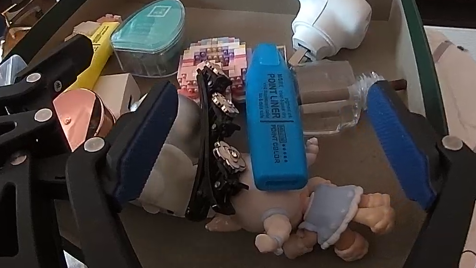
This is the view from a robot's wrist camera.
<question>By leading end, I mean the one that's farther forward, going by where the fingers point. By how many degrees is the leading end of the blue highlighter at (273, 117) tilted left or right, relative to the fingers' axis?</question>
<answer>Left by 3 degrees</answer>
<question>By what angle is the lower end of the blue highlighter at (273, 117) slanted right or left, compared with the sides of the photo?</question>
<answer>Right by 6 degrees</answer>
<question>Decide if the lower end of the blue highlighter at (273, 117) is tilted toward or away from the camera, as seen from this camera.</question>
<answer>Toward</answer>
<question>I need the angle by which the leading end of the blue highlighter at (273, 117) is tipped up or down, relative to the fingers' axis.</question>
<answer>Up by 8 degrees</answer>
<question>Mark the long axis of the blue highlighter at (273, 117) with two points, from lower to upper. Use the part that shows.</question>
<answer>(280, 191) and (266, 43)</answer>
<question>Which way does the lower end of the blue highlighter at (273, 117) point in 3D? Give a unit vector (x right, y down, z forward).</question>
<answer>[-0.03, 0.73, -0.68]</answer>
